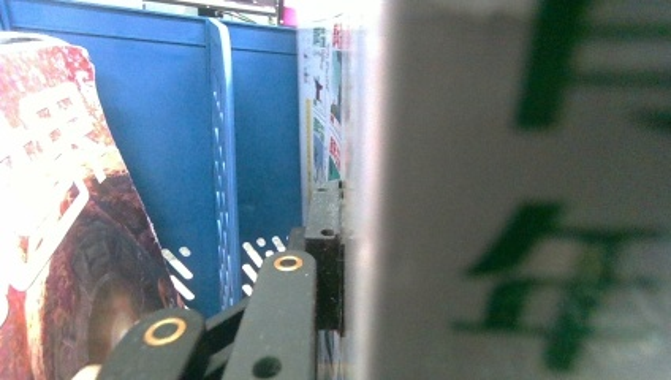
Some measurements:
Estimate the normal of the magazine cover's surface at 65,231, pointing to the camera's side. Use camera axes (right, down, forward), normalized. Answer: [0.95, -0.23, 0.19]
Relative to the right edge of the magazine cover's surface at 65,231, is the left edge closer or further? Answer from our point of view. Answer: closer
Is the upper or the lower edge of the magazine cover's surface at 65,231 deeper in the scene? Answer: the upper edge
